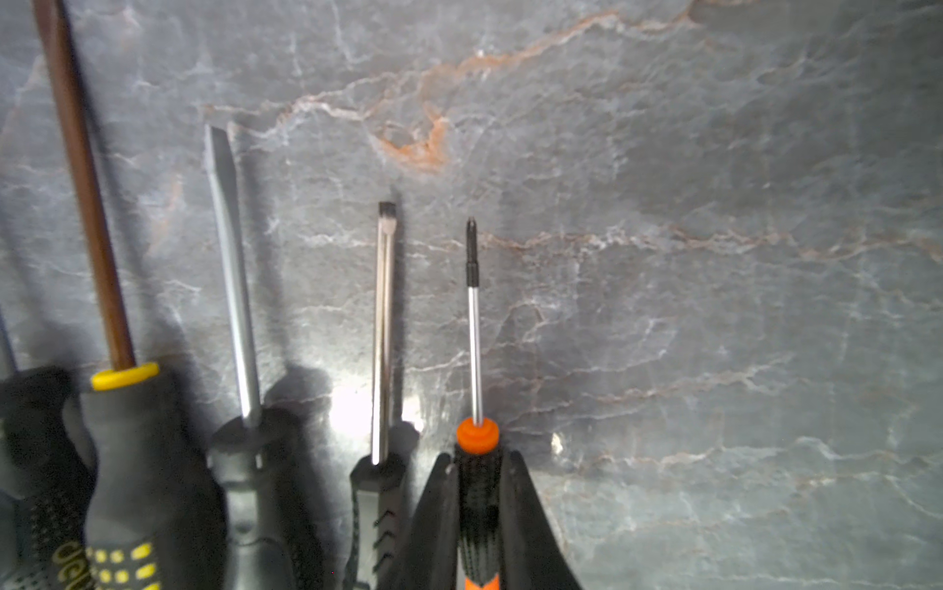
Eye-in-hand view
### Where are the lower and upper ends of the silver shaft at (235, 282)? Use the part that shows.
(253, 428) and (215, 126)

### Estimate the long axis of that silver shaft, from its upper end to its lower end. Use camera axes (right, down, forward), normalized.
(0.05, 0.99, 0.14)

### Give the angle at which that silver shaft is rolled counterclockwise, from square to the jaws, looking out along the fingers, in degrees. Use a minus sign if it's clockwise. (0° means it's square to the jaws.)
3

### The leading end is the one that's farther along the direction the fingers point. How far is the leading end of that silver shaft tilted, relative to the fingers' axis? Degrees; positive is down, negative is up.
-71

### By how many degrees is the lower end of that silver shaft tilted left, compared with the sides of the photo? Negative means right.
-7

